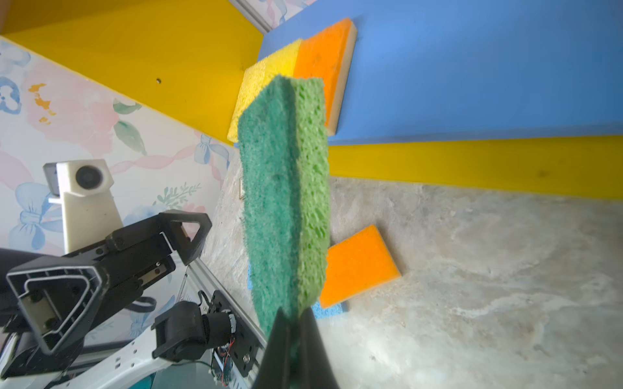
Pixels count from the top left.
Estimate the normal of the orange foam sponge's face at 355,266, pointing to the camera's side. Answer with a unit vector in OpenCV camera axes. (-0.51, -0.34, -0.79)
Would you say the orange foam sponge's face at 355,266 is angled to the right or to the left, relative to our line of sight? Left
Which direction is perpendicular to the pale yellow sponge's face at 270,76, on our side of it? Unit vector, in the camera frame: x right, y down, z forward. (-0.66, -0.25, -0.71)
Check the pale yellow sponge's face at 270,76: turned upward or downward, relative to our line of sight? Up
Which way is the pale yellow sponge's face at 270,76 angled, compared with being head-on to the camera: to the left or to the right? Left
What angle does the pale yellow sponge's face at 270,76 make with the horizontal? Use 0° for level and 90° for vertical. 3°
